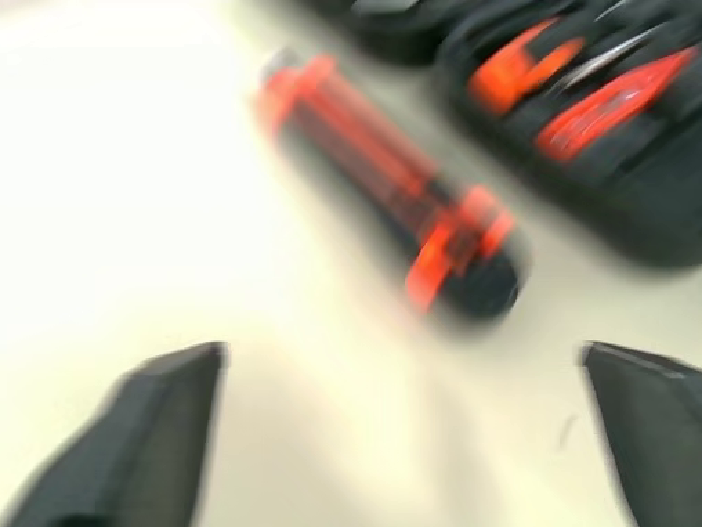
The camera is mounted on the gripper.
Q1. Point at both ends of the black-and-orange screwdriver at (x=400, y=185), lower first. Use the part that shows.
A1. (x=512, y=304) and (x=279, y=56)

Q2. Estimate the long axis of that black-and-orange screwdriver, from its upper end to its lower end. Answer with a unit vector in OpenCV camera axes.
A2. (0.53, 0.67, -0.52)

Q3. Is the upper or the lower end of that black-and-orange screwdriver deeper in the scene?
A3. upper

